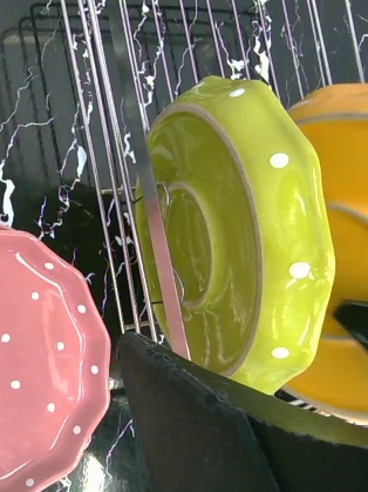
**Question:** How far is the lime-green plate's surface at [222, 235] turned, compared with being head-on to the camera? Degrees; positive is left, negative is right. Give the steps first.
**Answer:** Normal (right, down, forward): [-0.88, 0.14, -0.46]
Result: 58

